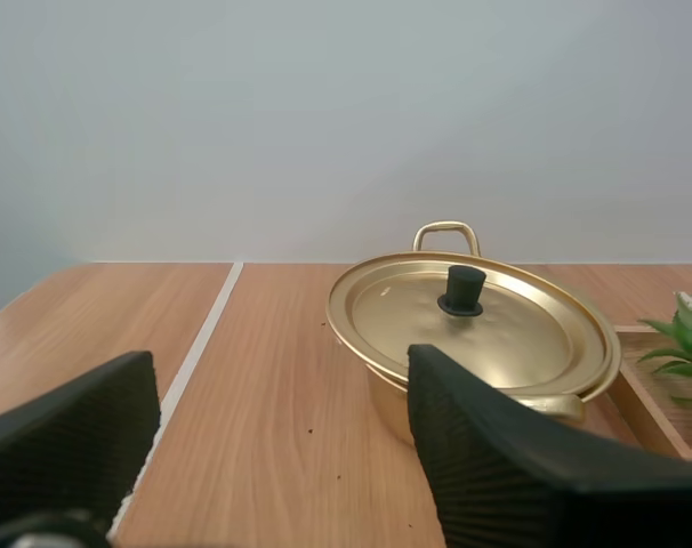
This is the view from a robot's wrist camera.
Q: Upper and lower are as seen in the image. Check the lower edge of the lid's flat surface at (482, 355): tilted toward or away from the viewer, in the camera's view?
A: Toward the viewer
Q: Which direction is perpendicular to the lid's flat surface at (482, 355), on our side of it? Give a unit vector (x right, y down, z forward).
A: x=-0.01, y=-0.87, z=-0.49
